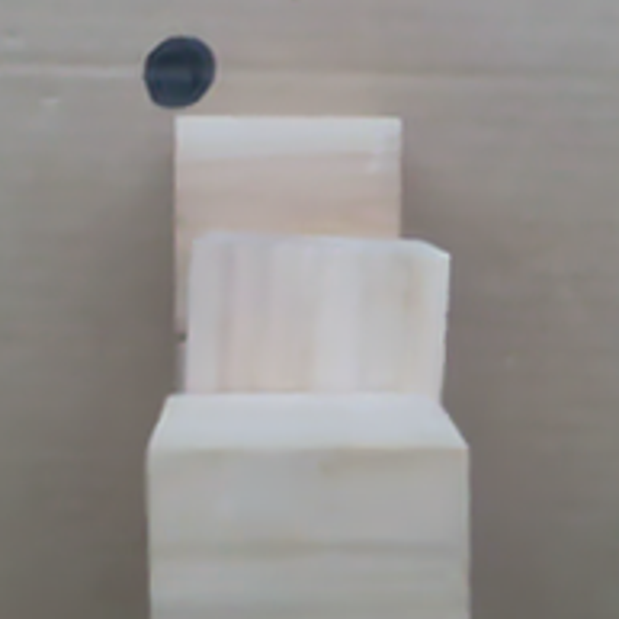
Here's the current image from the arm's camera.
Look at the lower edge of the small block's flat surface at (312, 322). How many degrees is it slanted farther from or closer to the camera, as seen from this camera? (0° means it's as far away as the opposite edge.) Farther from the camera by 5°.
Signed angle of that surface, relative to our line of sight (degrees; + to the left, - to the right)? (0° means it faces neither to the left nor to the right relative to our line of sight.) -2
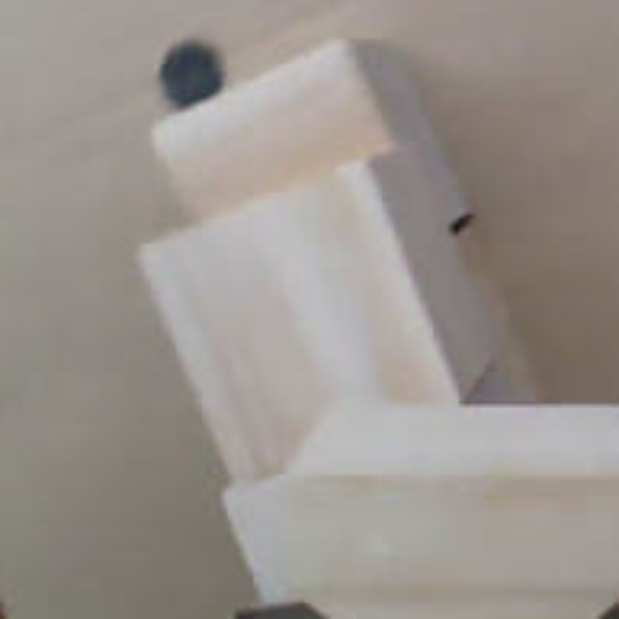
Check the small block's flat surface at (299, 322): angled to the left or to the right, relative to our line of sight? To the left.
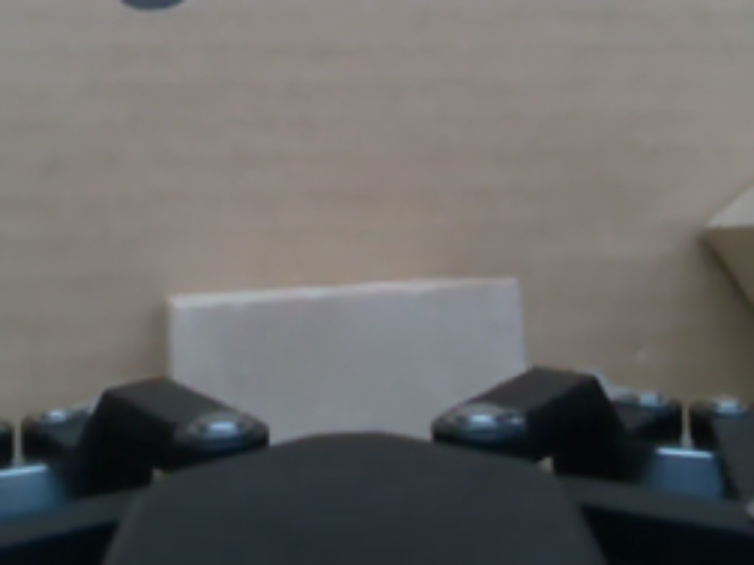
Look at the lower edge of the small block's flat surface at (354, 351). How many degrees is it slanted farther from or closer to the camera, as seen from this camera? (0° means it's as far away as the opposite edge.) Closer to the camera by 2°.
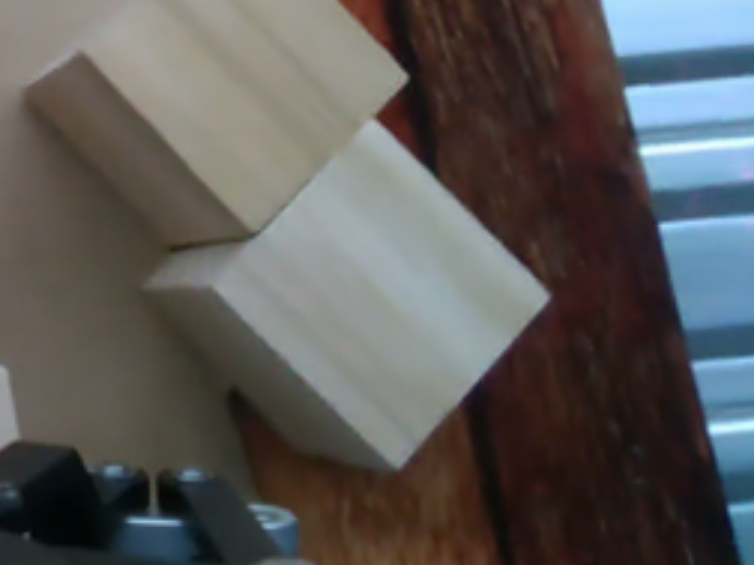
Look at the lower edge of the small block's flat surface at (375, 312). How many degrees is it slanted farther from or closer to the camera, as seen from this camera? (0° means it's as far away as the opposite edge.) Closer to the camera by 1°.
